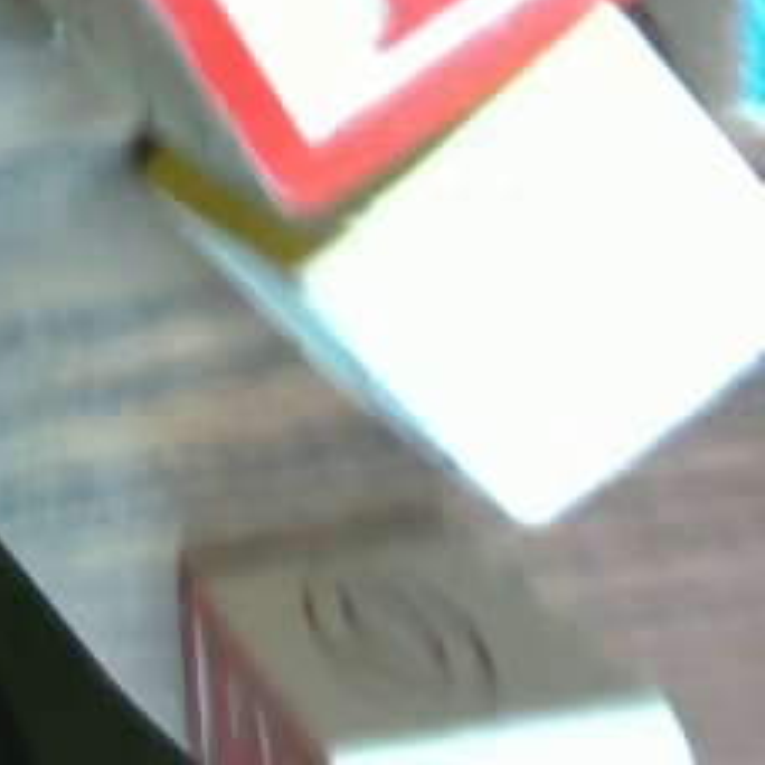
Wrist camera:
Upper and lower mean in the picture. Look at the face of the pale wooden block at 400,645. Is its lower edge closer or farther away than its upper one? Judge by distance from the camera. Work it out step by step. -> Normal (right, down, forward): x=0.00, y=-0.90, z=-0.43
Result: Closer.
